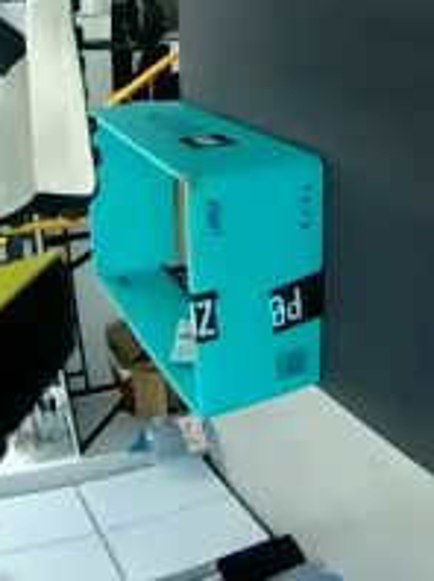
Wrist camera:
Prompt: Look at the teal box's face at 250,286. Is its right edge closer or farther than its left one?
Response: Farther

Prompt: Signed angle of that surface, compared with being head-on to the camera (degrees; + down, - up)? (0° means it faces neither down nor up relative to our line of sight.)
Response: 26

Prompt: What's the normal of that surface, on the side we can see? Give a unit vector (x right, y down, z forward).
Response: x=0.44, y=0.39, z=-0.81

